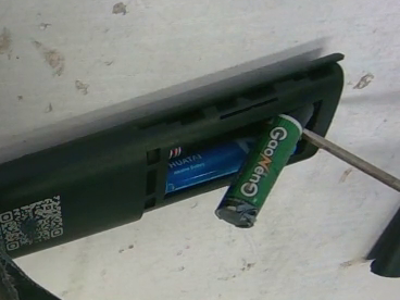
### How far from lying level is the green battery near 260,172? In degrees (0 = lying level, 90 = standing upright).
32°

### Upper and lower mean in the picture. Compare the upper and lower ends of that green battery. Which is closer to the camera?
lower

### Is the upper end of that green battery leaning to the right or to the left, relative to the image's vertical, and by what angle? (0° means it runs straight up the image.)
right by 29°

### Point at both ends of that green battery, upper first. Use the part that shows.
291,116 and 231,224

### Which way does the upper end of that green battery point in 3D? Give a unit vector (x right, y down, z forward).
x=0.40, y=-0.80, z=0.45

